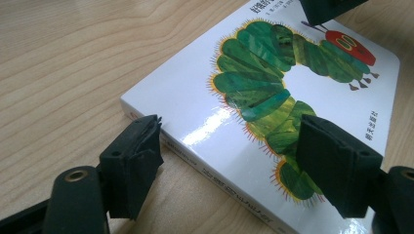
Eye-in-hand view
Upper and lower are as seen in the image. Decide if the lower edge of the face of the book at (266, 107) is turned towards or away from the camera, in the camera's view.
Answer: towards
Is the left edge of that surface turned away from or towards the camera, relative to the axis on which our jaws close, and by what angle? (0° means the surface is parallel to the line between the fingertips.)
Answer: towards by 11 degrees
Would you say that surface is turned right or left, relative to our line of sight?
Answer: right
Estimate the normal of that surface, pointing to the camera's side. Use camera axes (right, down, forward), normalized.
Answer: x=0.19, y=-0.51, z=-0.84
